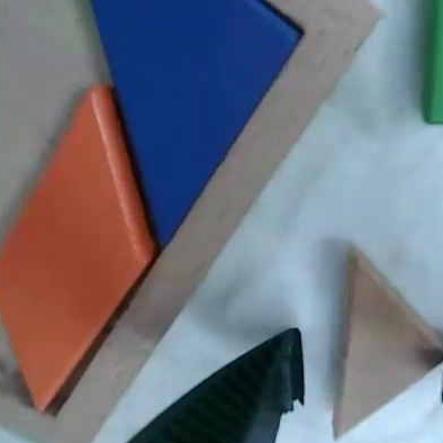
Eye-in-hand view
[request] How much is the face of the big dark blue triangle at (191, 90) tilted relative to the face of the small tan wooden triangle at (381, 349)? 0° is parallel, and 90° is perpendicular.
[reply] 3 degrees
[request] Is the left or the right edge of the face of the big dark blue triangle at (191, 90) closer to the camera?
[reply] right
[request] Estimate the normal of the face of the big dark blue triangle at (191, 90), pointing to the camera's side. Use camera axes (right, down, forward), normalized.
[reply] x=-0.20, y=0.27, z=-0.94
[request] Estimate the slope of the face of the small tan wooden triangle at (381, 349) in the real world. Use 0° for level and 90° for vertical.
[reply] 3 degrees
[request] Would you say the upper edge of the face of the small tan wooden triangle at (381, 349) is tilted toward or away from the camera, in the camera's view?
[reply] toward
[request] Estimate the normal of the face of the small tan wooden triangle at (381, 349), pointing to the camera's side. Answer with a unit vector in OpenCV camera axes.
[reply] x=-0.15, y=0.26, z=-0.95
